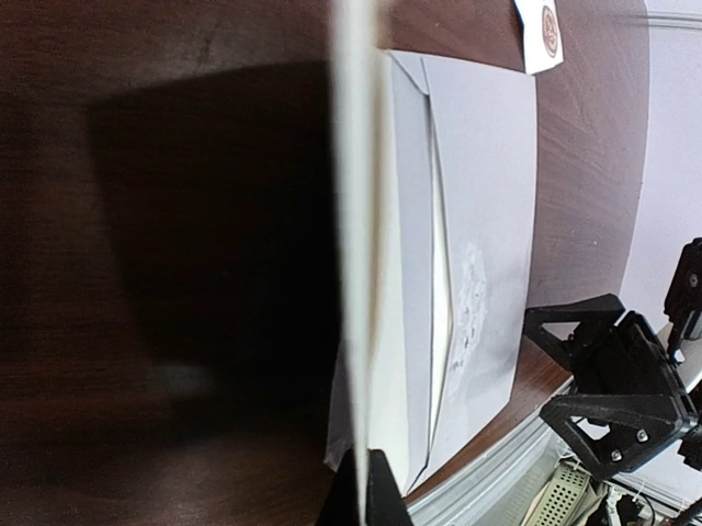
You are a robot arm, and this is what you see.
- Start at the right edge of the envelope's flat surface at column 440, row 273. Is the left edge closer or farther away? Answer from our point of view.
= Closer
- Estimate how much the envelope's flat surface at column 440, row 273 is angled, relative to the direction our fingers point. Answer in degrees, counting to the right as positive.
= 41
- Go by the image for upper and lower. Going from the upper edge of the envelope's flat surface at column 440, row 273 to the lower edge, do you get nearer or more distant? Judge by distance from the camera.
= More distant
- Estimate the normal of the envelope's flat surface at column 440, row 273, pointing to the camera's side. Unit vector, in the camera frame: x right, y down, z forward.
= (0.63, 0.23, -0.74)
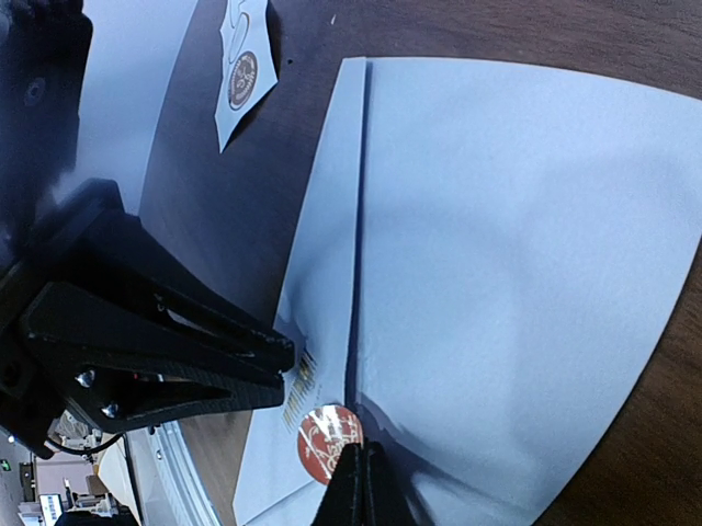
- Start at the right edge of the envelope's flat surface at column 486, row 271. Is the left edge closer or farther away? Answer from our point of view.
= Farther away
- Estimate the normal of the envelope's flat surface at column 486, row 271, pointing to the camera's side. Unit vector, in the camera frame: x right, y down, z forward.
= (-0.74, -0.06, -0.67)
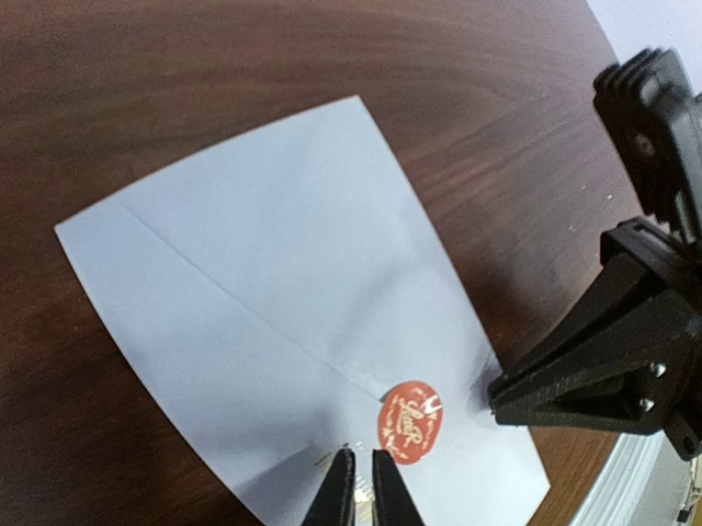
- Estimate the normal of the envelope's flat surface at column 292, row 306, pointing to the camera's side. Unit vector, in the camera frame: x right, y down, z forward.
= (0.50, -0.16, -0.85)
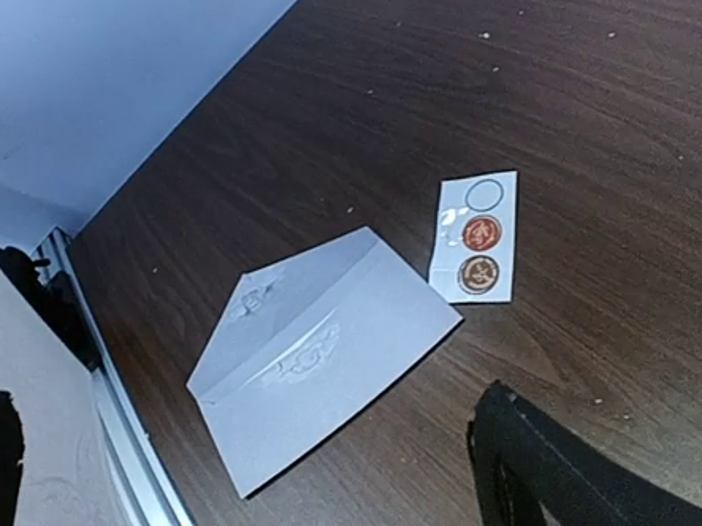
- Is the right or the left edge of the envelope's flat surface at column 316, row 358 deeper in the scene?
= Left
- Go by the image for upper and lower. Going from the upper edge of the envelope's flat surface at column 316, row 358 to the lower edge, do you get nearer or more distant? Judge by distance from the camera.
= Nearer
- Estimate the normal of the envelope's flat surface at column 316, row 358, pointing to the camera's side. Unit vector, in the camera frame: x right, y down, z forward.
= (-0.43, -0.46, -0.78)
